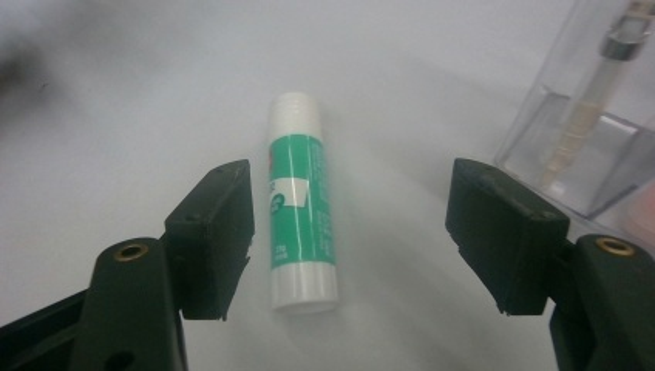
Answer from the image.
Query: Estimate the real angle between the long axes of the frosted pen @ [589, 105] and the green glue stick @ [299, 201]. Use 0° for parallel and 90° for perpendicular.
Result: 67°.
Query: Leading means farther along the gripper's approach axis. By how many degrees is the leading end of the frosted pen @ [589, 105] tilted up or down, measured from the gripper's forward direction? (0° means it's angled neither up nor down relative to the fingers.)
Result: 71° down.
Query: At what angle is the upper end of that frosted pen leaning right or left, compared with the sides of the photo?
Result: 29° right.
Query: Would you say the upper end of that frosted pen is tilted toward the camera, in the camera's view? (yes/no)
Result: Yes.
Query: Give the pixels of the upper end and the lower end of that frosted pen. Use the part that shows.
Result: [648, 0] and [544, 187]
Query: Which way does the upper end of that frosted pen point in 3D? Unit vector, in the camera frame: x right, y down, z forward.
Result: [0.03, -0.79, -0.61]
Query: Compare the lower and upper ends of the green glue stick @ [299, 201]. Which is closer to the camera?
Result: The lower end.
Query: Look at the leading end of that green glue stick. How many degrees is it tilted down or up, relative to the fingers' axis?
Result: 43° up.
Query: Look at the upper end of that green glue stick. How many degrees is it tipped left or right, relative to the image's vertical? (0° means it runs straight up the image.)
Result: 3° left.
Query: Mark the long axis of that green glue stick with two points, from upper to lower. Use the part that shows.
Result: [293, 93] and [305, 312]
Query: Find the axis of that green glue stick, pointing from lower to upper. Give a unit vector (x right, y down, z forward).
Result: [-0.09, -0.87, 0.49]
